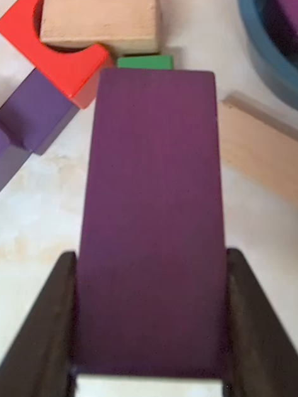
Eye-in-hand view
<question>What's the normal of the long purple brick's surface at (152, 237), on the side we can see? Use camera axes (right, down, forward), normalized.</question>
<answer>[-0.01, -0.21, -0.98]</answer>
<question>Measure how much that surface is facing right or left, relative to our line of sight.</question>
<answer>0 degrees</answer>
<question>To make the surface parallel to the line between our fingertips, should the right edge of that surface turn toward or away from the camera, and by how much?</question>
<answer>Turn it away from the camera by 1 degree</answer>
